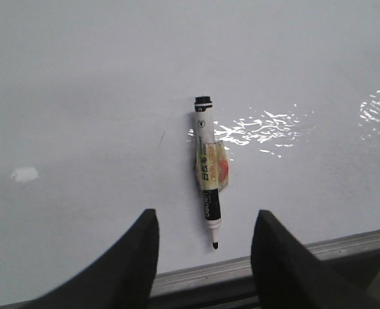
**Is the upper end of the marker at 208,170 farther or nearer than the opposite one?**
Nearer.

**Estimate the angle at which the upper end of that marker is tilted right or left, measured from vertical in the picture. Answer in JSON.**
{"direction": "left", "degrees": 5}

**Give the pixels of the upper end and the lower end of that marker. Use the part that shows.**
202,96 and 215,248

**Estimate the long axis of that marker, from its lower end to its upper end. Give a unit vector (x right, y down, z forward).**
[-0.10, -0.97, -0.23]

